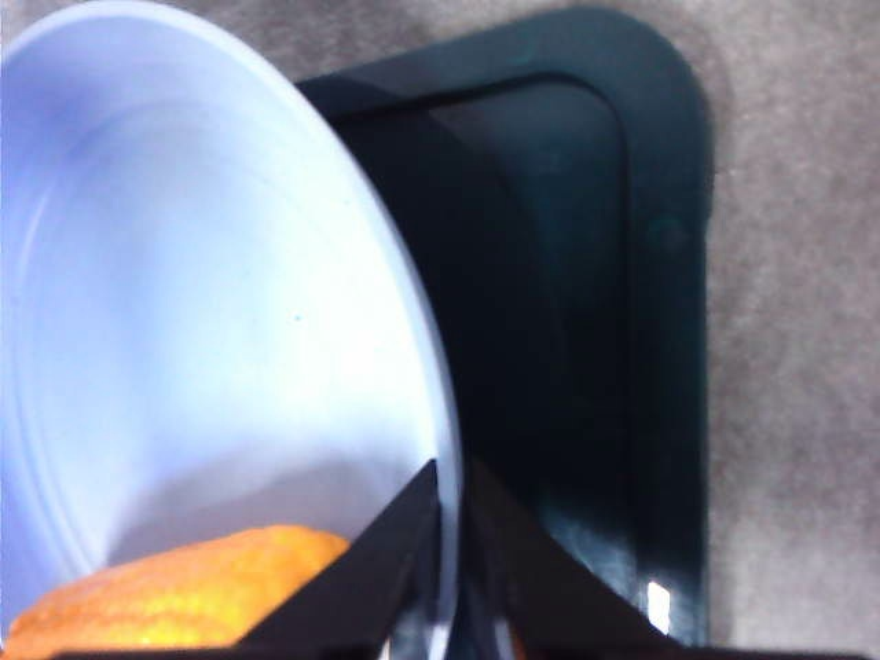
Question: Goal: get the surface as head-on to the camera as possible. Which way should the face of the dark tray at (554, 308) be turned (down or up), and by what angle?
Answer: Turn it 5 degrees up.

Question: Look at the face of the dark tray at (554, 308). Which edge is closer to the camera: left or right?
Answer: Right.

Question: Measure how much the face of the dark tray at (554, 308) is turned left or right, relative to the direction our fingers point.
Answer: 34 degrees left.

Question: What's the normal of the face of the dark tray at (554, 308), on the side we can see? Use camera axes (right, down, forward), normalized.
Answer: (-0.55, 0.11, -0.83)

